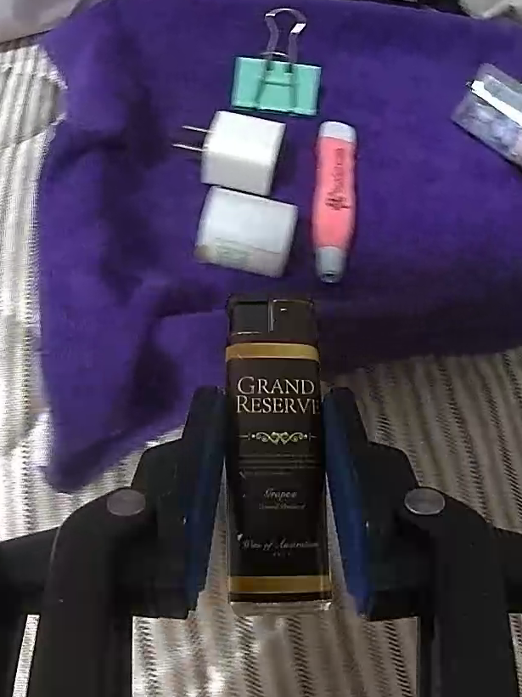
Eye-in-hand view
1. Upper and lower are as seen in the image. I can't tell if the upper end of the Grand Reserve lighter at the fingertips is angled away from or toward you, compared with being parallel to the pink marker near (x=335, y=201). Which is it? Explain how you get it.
Ends: upper (x=273, y=300); lower (x=274, y=605)
Axis, lower to upper (right, down, forward): x=0.00, y=-0.98, z=0.20
Other ends: upper (x=339, y=121); lower (x=330, y=282)
Other axis, lower to upper: x=0.13, y=-0.90, z=0.41
Result: Toward.
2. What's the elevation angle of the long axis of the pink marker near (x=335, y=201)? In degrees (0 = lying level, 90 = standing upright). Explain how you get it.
Ends: upper (x=339, y=121); lower (x=330, y=282)
Axis, lower to upper (right, down, forward): x=0.13, y=-0.90, z=0.41
Up: x=0.13, y=-0.42, z=-0.90
Result: 2 degrees.
